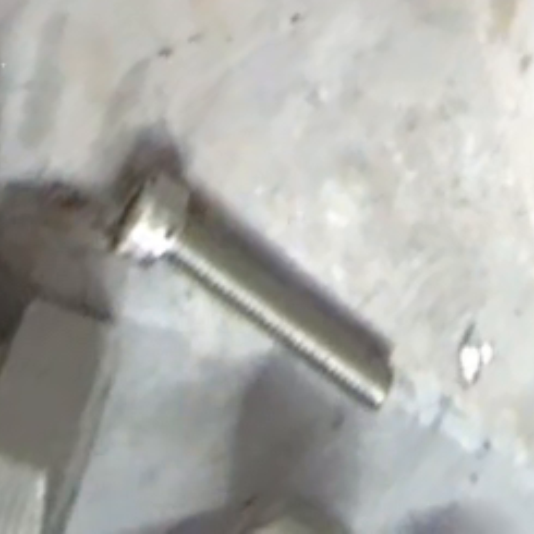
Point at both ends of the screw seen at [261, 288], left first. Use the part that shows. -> [131, 193] and [394, 385]
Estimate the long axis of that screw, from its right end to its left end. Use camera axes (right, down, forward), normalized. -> x=-0.82, y=-0.50, z=-0.26
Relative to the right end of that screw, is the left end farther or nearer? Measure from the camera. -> Nearer
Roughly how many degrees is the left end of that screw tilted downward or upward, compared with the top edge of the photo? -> 36° upward
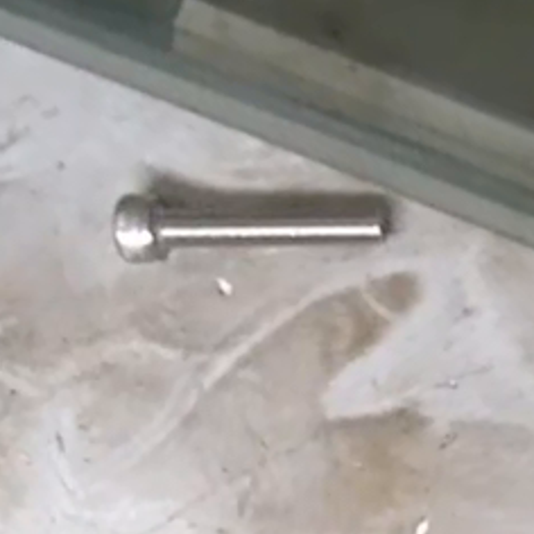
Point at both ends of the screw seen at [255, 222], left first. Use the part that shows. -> [113, 226] and [393, 219]
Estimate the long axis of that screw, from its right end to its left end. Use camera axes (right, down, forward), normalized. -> x=-0.96, y=0.04, z=0.27
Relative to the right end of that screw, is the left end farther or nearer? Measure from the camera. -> Farther
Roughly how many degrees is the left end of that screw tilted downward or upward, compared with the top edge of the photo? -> 2° downward
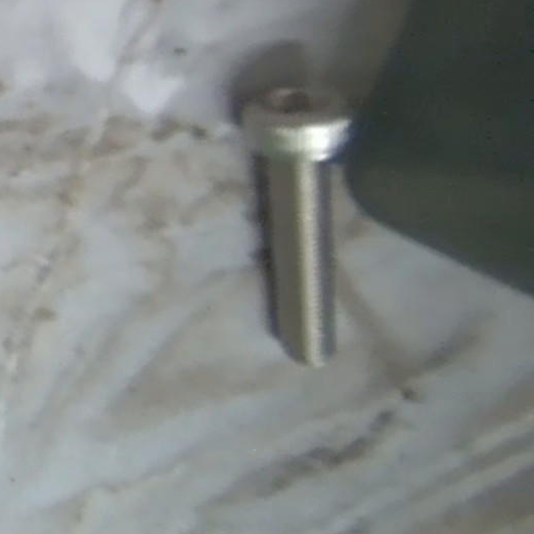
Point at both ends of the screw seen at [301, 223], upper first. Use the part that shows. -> [296, 87] and [306, 364]
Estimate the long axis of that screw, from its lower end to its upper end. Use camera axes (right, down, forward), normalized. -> x=0.02, y=-0.76, z=-0.65
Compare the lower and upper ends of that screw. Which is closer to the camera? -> The upper end
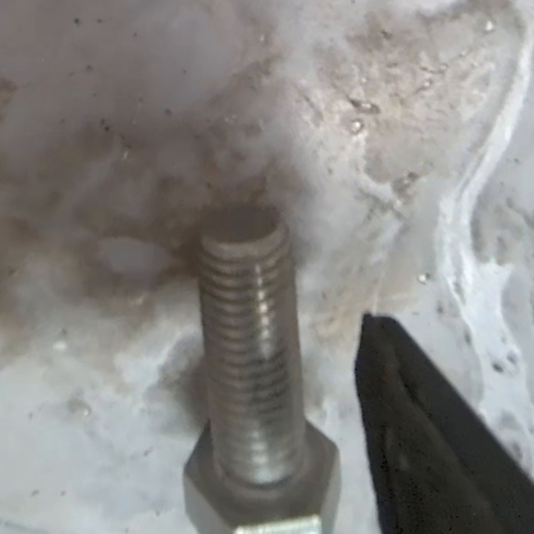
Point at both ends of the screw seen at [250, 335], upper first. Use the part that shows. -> [240, 206] and [262, 486]
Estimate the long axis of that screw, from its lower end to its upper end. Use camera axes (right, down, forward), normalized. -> x=-0.05, y=-0.86, z=-0.50
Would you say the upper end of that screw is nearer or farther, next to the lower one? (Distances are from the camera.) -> Nearer
